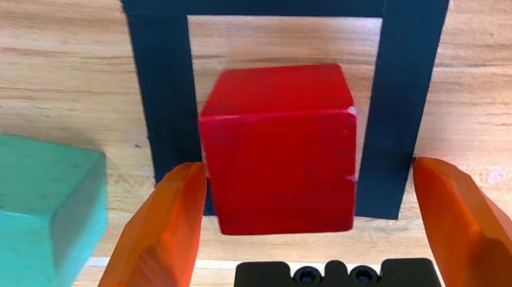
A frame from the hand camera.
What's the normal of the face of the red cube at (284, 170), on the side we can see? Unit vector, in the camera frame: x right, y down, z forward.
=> [-0.08, 0.48, -0.87]
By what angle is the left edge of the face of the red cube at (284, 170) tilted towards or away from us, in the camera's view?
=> away by 1 deg
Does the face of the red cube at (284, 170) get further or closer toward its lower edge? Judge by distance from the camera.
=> further
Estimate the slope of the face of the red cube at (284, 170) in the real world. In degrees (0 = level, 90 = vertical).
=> 0 deg
